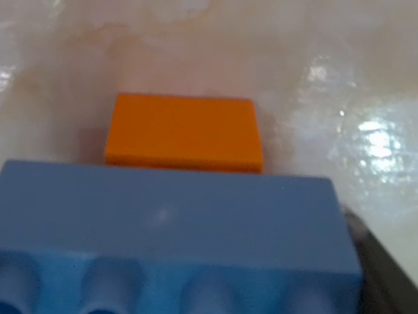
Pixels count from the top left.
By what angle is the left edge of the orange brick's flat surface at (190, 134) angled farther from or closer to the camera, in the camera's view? 6° closer
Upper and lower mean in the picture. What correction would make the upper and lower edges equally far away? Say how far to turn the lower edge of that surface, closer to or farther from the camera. turn it 46° farther from the camera
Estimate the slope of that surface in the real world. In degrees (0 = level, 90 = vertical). 83°
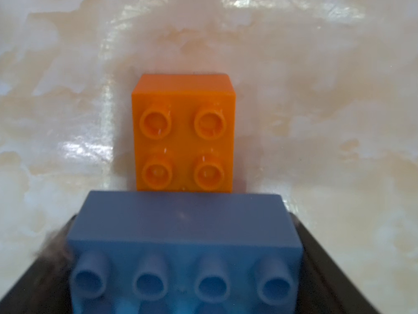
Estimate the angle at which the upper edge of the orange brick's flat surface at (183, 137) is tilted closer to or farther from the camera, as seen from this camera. 26° closer
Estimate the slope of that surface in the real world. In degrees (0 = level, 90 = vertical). 1°
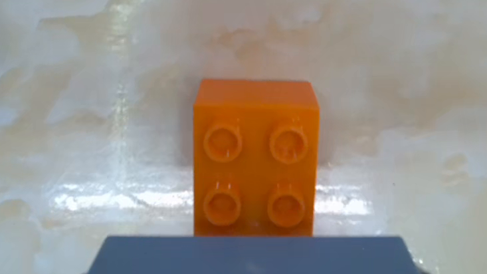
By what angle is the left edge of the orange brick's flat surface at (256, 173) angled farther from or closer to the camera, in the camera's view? 4° closer
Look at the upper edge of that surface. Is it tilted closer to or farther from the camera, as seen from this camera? closer
